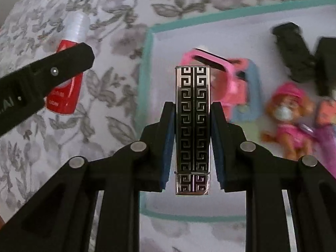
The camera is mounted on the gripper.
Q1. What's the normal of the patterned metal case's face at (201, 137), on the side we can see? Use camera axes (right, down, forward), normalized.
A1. [-0.11, 0.08, -0.99]

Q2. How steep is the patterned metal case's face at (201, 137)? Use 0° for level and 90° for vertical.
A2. 21 deg.

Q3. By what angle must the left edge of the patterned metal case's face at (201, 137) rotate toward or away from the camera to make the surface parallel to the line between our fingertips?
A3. 0 deg.

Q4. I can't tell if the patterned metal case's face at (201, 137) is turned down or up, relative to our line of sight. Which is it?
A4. Down.

